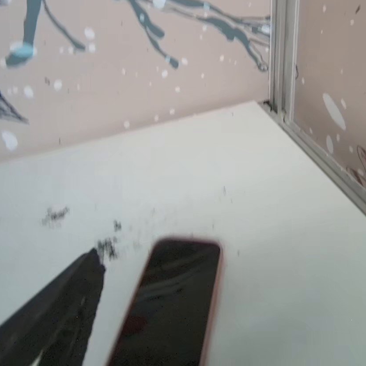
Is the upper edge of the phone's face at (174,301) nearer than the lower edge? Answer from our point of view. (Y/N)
N

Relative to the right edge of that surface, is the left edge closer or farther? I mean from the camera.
farther

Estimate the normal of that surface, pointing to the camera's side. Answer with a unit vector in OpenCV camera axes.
[-0.15, -0.72, -0.68]

